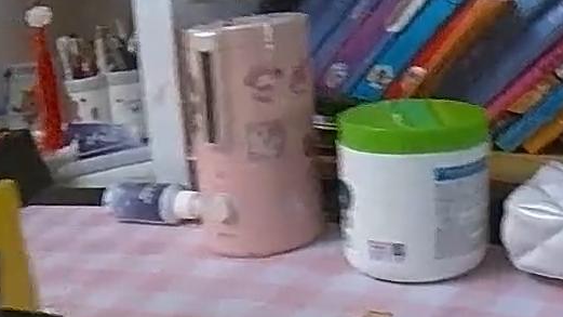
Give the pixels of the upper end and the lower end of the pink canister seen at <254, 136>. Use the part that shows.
<244, 17> and <266, 255>

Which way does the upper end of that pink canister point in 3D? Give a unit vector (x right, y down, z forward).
x=-0.11, y=-0.97, z=-0.23

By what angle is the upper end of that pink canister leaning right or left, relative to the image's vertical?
5 degrees left.

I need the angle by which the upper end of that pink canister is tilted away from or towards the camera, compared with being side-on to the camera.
12 degrees towards.

